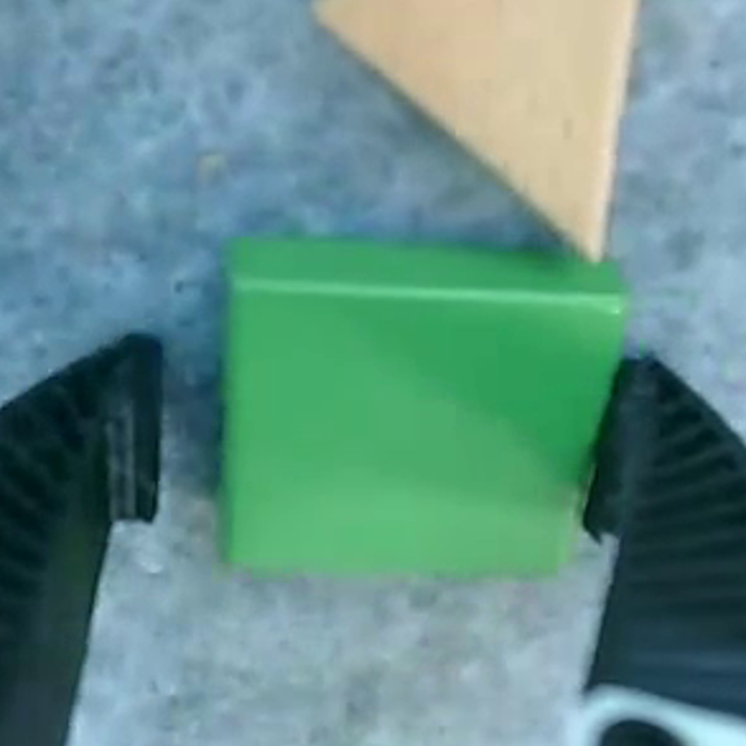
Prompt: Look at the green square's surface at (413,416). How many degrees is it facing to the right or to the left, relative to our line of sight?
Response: 8° to the right

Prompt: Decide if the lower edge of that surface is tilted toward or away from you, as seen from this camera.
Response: Away from me

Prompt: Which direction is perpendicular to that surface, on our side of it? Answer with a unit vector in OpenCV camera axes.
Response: (0.08, 0.62, -0.78)

